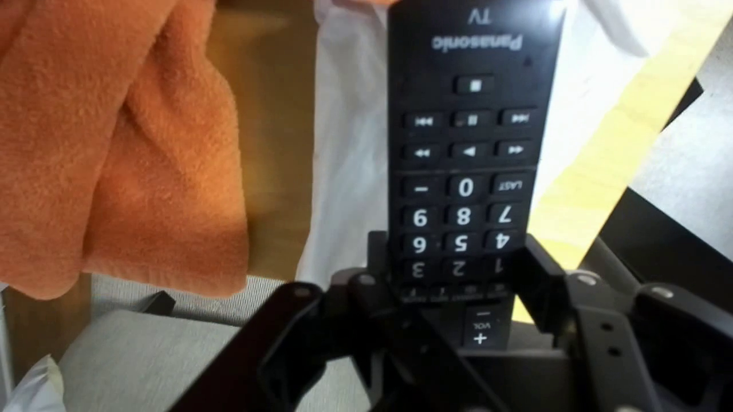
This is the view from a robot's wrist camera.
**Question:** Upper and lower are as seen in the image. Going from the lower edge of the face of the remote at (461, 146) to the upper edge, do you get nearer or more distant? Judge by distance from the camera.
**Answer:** nearer

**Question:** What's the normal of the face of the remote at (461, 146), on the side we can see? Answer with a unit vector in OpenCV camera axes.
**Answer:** [0.03, 0.44, -0.90]

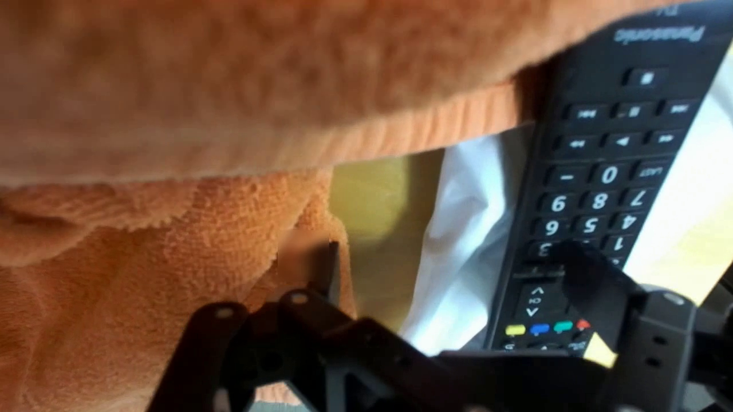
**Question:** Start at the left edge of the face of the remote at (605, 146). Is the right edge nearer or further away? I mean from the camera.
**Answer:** further away

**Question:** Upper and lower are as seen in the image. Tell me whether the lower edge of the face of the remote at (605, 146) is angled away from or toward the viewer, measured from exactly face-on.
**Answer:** away

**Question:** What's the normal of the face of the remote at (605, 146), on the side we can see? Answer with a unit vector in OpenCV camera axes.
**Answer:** [0.08, 0.55, -0.83]

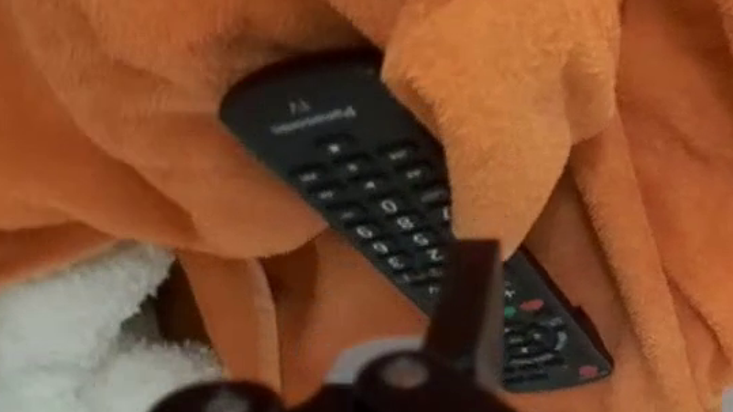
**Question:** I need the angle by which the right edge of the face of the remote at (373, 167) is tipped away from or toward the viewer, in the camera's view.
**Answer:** 7 degrees toward

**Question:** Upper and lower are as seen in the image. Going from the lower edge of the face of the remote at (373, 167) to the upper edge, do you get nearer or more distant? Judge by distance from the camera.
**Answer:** nearer

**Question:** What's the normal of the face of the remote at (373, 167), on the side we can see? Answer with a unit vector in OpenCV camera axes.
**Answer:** [-0.08, 0.81, -0.58]

